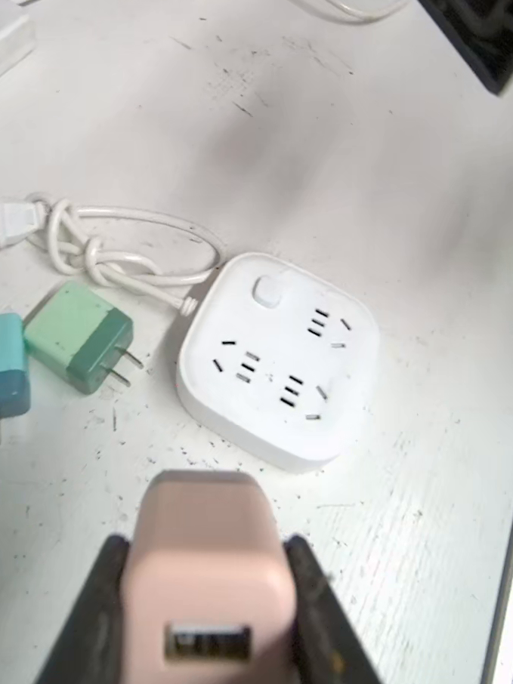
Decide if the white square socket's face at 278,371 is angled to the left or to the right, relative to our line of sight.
to the right
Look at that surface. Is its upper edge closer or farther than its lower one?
farther
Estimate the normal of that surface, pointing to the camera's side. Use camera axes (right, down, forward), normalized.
x=0.19, y=-0.41, z=-0.89
